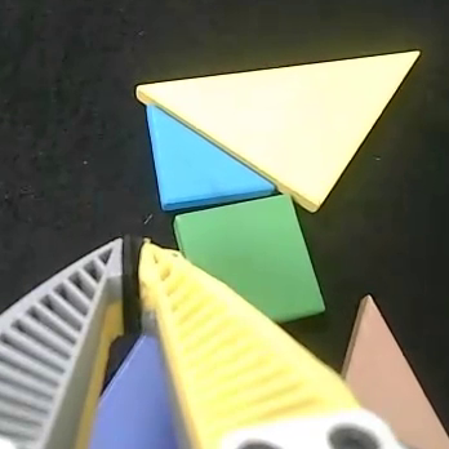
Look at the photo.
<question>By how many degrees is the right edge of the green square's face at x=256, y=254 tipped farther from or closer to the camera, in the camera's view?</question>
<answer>farther from the camera by 12°</answer>
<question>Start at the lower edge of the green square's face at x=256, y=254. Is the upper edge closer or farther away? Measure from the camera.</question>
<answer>farther away</answer>
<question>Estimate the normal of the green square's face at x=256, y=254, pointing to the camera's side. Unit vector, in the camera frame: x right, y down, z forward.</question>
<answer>x=0.16, y=-0.28, z=-0.95</answer>
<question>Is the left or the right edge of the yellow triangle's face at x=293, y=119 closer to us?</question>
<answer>the left edge</answer>
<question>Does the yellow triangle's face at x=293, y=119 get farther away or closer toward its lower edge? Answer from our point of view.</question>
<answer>closer</answer>
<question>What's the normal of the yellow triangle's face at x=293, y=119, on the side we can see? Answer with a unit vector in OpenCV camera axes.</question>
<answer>x=0.14, y=-0.30, z=-0.94</answer>
